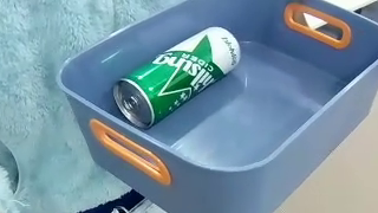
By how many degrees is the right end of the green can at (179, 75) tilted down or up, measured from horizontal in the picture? up by 36 degrees
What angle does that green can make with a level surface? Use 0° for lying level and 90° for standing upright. 2 degrees
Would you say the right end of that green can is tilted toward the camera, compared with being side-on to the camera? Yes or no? no
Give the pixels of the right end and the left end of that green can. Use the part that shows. (235, 37) and (125, 116)
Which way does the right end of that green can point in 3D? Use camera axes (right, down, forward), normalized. (0.67, -0.54, 0.51)
